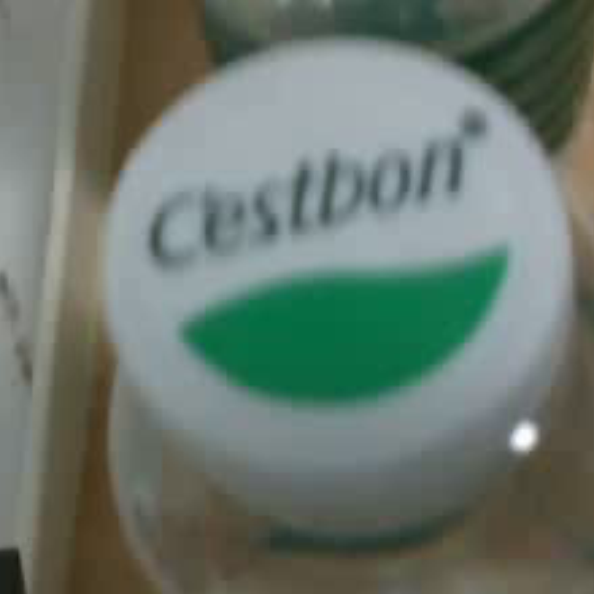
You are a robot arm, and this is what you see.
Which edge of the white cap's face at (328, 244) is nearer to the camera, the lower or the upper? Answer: the lower edge
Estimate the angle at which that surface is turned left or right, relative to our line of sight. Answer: left by 4 deg
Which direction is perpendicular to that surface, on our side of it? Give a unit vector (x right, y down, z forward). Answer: (-0.09, -0.28, -0.96)
